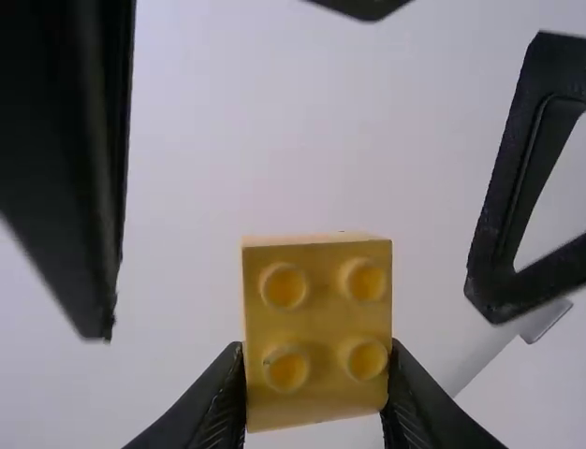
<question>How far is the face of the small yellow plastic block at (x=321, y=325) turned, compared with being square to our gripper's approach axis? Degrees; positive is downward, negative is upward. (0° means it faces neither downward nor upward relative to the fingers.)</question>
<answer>-20</answer>
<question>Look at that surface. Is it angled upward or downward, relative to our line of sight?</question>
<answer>downward</answer>
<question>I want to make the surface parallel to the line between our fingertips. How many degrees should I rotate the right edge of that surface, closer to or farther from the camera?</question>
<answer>turn it closer to the camera by 5 degrees</answer>
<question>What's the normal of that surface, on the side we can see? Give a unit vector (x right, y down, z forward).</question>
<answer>x=0.05, y=0.09, z=-0.99</answer>
